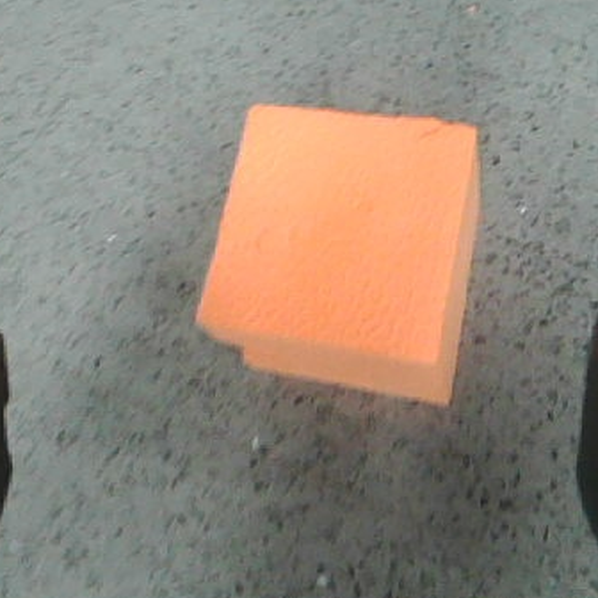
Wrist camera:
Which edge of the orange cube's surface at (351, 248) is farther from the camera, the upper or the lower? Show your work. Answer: Normal (right, down, forward): (-0.19, -0.26, -0.95)
Result: The upper edge.
